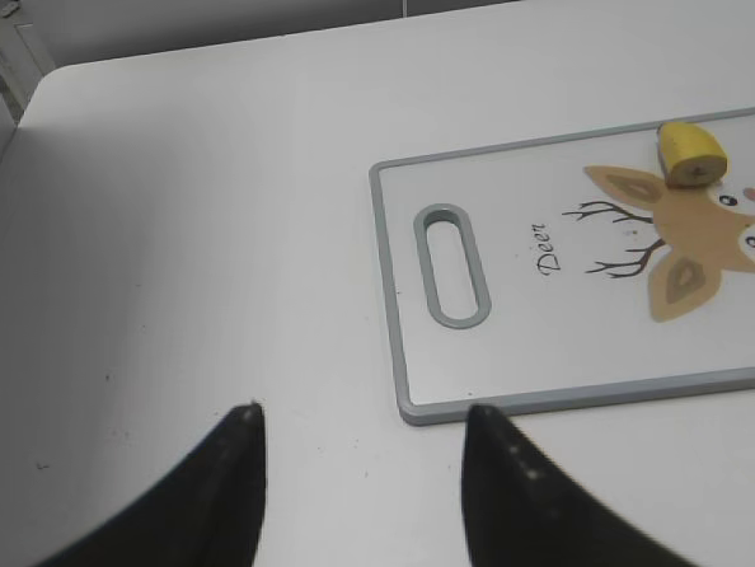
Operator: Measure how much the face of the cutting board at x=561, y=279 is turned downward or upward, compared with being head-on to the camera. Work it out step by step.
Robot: Normal (right, down, forward): (-0.08, -0.63, -0.77)
Result: 40° up.
